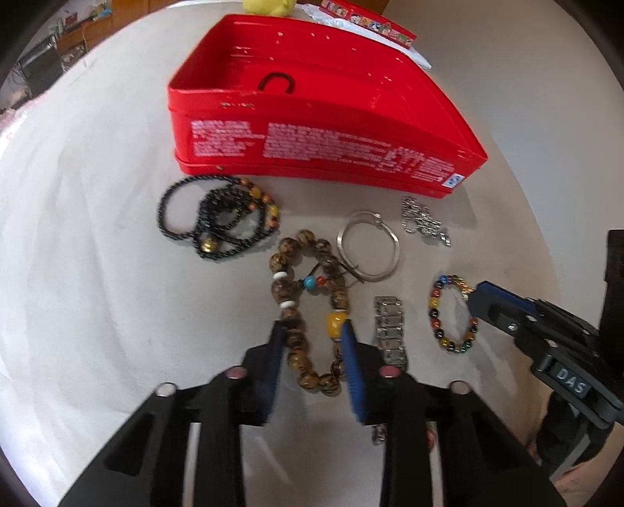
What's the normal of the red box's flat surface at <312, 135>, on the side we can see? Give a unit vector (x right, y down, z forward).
[0.13, 0.92, -0.37]
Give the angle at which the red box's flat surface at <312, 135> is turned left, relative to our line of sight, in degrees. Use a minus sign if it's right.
-10
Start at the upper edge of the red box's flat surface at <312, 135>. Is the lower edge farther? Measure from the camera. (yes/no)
Yes
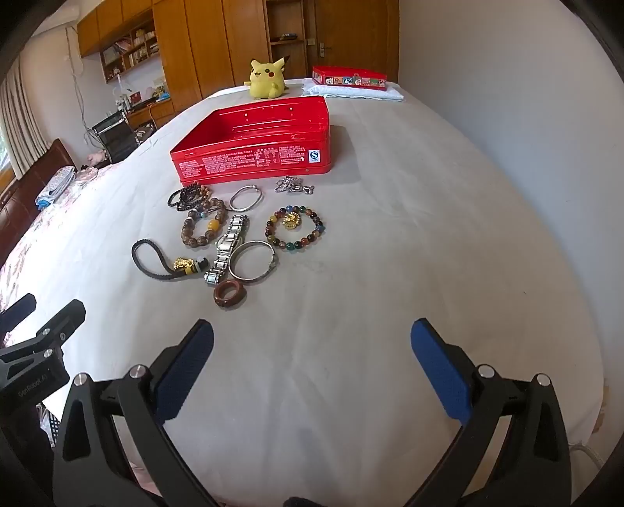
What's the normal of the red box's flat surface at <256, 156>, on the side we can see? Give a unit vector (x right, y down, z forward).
[-0.01, 0.75, -0.66]
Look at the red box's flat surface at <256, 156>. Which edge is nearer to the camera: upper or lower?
Upper
